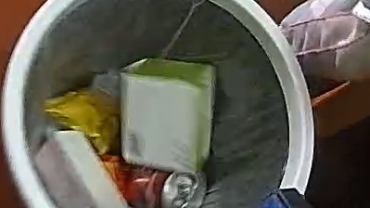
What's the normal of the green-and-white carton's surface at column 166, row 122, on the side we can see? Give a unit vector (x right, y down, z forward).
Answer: (-0.16, 0.28, -0.95)
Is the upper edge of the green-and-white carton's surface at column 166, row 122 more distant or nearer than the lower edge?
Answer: nearer
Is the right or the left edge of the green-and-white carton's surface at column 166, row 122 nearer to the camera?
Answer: the right edge
